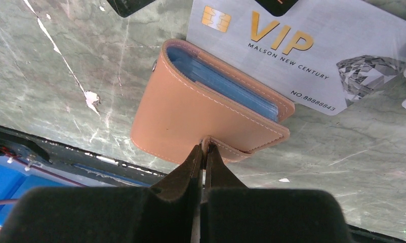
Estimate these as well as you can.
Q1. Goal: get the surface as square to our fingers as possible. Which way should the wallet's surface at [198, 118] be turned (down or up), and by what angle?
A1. Turn it up by 6 degrees

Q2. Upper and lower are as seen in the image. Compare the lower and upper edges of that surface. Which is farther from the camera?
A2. Lower

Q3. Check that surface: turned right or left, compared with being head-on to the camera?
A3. Left

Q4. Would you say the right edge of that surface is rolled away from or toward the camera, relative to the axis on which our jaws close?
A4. Toward

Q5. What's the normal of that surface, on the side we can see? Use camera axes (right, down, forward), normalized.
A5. x=-0.28, y=0.80, z=-0.53

